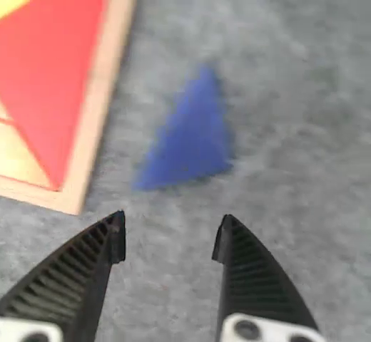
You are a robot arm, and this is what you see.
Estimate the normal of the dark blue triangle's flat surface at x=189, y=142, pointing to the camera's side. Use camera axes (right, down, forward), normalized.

(0.09, 0.26, -0.96)

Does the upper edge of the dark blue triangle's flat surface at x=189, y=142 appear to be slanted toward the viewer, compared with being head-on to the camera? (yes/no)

Yes

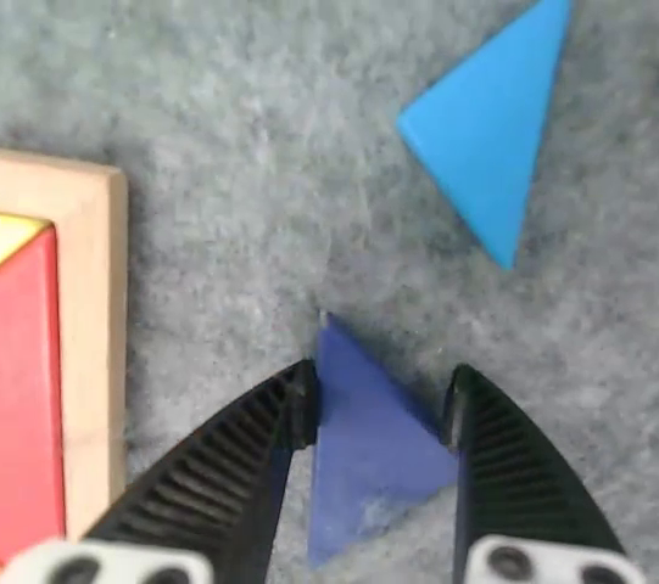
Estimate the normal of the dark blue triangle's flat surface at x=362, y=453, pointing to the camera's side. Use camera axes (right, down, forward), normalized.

(-0.07, 0.39, -0.92)

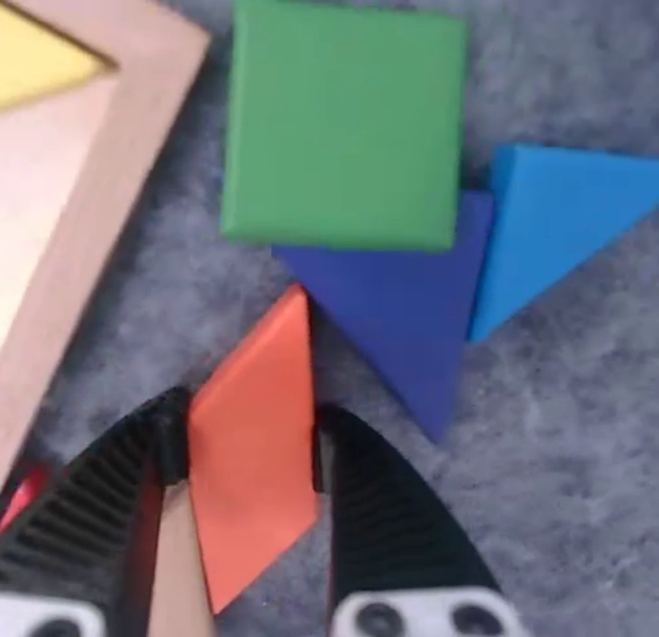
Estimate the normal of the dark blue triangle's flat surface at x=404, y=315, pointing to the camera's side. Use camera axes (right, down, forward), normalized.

(0.17, 0.32, -0.93)

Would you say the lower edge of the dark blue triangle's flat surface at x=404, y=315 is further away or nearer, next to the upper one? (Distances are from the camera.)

Further away

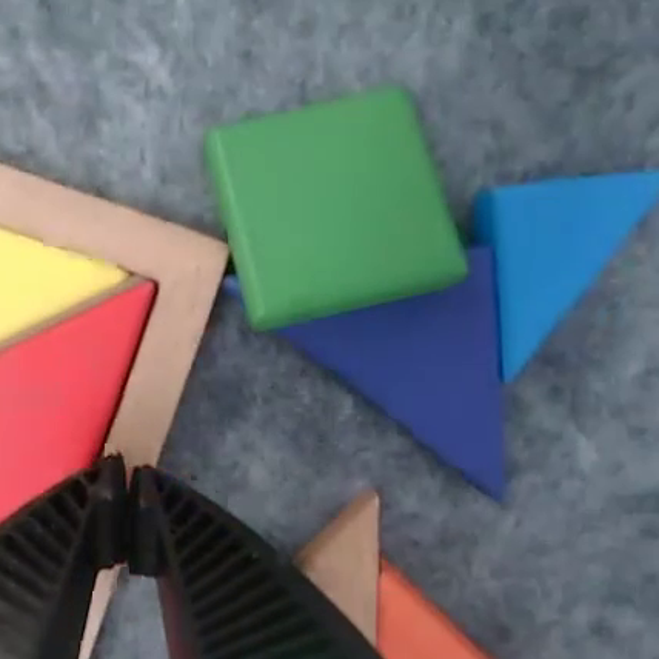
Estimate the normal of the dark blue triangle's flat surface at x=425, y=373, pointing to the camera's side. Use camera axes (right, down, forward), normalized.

(0.25, 0.08, -0.97)

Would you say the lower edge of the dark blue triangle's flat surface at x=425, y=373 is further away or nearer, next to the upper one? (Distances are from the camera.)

Further away

